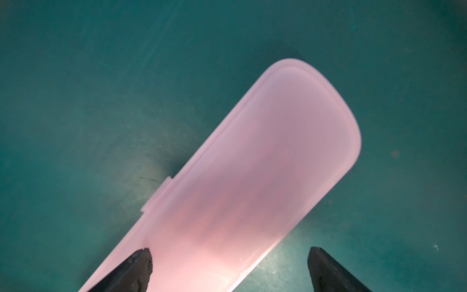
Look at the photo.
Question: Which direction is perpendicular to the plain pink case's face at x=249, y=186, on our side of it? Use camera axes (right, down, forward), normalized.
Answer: [0.10, 0.11, -0.99]

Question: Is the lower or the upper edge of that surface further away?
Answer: The lower edge.

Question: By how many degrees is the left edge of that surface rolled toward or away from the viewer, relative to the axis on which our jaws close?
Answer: 4° toward the viewer.

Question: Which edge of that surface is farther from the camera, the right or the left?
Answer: The right edge.

